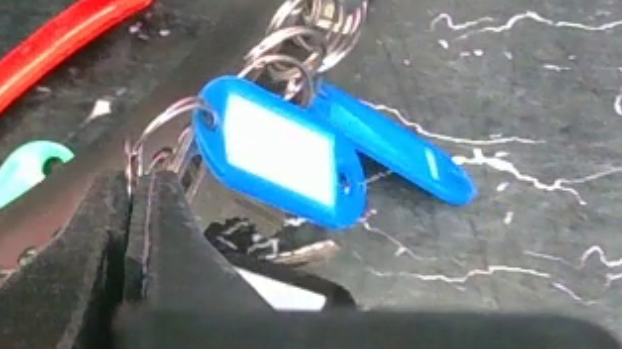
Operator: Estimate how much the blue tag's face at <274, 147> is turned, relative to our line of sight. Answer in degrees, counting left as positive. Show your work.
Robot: Normal (right, down, forward): [0.67, -0.17, -0.72]
Result: -41
